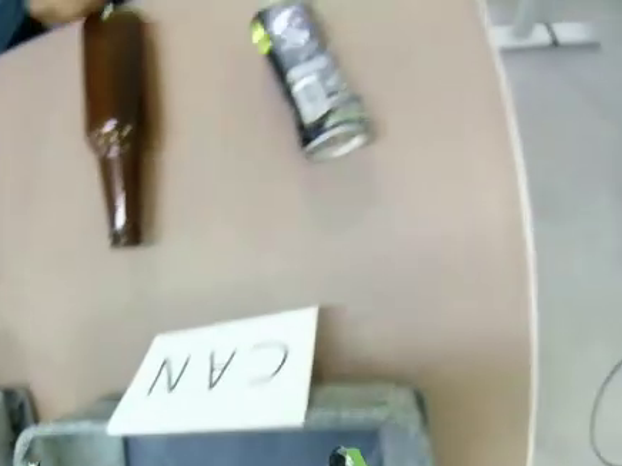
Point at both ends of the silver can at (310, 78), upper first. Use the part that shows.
(272, 4) and (344, 155)
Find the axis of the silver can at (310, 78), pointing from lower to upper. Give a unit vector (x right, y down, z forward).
[-0.34, -0.94, 0.10]
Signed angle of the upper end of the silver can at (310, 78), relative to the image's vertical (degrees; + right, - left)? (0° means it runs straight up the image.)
-26
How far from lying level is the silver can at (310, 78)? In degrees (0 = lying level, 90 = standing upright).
2 degrees.
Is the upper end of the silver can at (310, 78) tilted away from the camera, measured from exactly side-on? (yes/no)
Yes.
